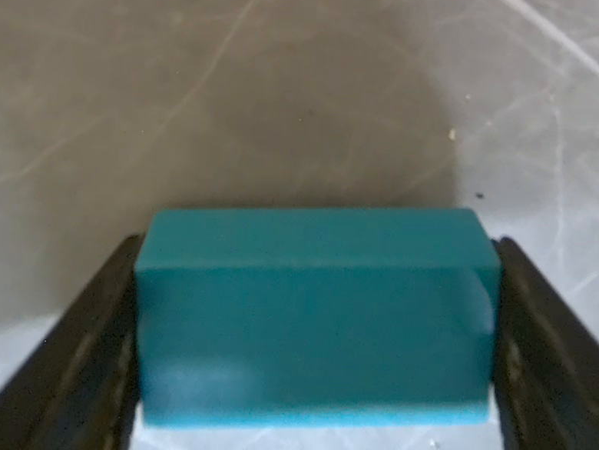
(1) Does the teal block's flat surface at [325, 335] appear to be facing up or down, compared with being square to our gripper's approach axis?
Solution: Up.
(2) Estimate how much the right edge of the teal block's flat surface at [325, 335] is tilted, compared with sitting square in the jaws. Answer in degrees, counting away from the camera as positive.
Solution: 1
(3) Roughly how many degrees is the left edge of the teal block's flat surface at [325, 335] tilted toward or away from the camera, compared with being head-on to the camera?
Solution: Toward by 4 degrees.
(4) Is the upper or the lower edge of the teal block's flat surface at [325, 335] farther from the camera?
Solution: Lower.
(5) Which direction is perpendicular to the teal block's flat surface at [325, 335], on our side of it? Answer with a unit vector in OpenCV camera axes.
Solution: [0.01, 0.48, -0.88]
